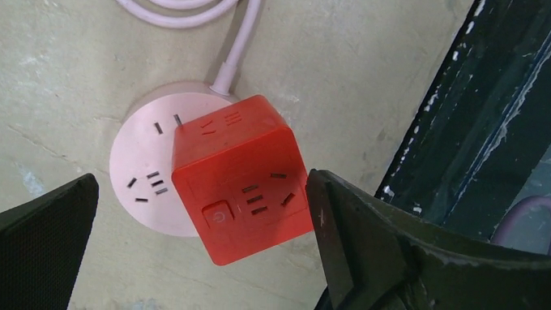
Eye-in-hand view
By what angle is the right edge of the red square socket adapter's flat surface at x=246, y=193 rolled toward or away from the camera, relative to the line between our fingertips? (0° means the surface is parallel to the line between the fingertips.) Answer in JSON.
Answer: {"direction": "away", "degrees": 5}
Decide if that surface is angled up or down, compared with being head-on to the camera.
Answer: Down.
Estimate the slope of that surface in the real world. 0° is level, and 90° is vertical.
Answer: 1 degree.
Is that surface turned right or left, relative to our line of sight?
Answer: Right.
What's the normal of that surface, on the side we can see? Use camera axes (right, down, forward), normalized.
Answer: (0.22, 0.40, -0.89)
